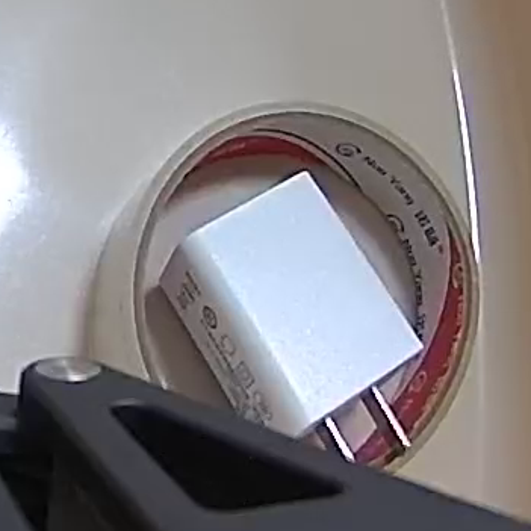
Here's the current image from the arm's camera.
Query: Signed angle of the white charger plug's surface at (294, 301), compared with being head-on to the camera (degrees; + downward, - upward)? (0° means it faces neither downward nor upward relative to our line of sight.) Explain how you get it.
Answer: Normal (right, down, forward): x=0.34, y=-0.40, z=-0.85
Result: -24
